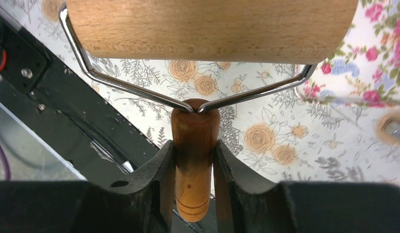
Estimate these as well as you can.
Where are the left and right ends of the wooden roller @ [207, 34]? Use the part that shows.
[72, 32] and [348, 36]
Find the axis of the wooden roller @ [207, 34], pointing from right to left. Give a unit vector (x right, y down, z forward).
[-1.00, -0.02, 0.00]
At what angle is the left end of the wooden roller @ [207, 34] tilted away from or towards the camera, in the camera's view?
2 degrees towards
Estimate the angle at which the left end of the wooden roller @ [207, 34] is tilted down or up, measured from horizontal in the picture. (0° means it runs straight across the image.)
1 degree up
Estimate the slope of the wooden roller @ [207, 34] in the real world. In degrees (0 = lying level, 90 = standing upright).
6 degrees
